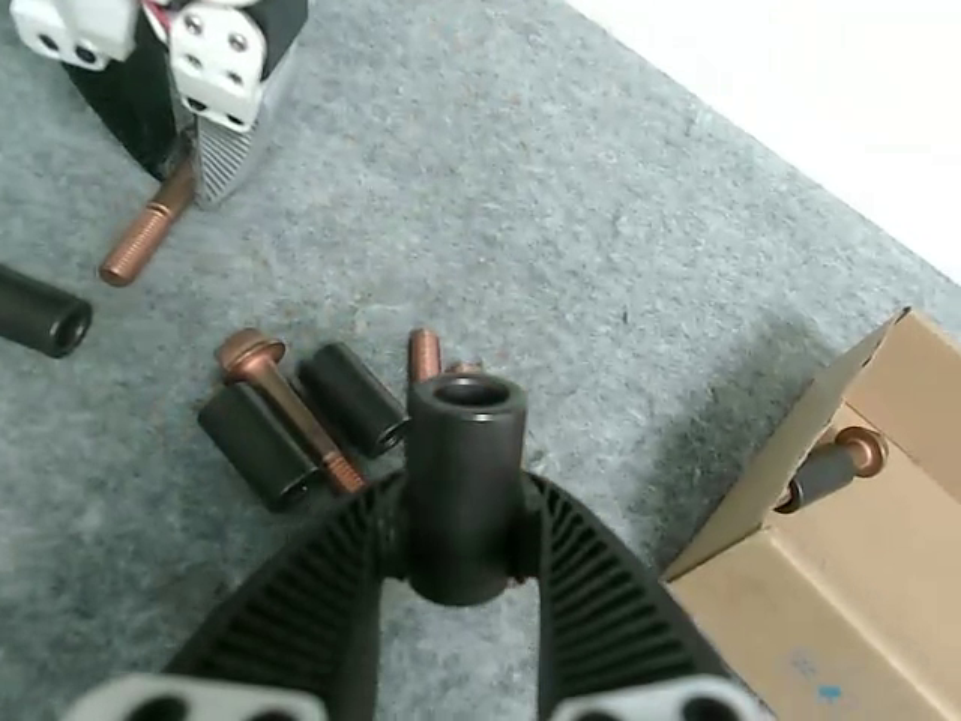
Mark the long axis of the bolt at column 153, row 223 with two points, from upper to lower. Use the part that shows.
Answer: column 196, row 163 and column 110, row 285
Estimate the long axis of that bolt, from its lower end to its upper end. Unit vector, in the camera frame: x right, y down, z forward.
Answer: x=0.21, y=-0.80, z=0.56
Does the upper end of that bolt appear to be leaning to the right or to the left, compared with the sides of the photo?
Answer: To the right
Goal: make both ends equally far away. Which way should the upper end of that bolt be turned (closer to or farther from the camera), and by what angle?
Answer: Turn it closer to the camera by 34 degrees
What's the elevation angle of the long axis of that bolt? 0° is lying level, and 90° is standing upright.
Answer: 5 degrees
